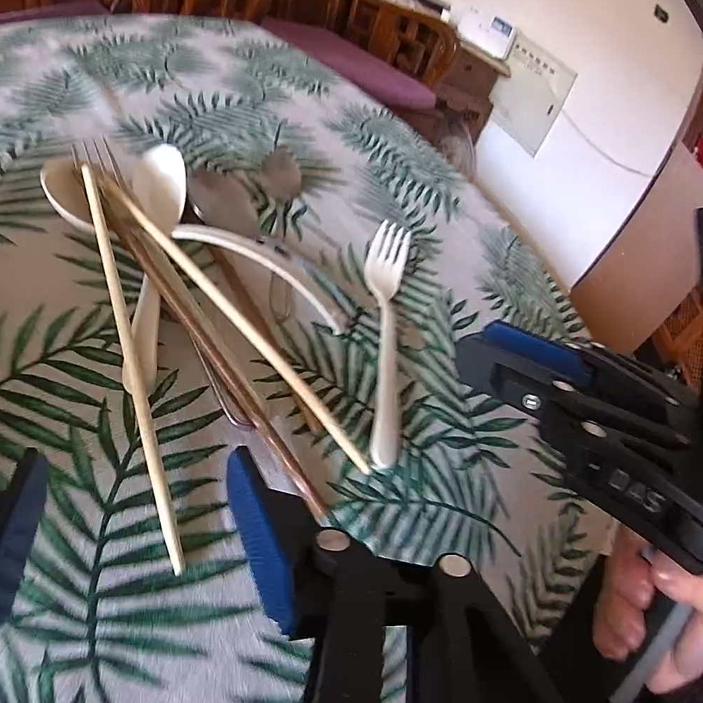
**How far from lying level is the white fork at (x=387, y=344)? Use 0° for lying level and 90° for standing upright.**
1 degree.

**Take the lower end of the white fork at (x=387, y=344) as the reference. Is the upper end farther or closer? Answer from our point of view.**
Farther.

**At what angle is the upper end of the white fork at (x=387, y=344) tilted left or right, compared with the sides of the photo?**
1 degree left.

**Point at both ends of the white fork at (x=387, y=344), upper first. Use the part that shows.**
(x=379, y=220) and (x=382, y=468)

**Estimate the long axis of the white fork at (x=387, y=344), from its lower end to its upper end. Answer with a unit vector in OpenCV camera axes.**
(0.05, -0.76, 0.65)

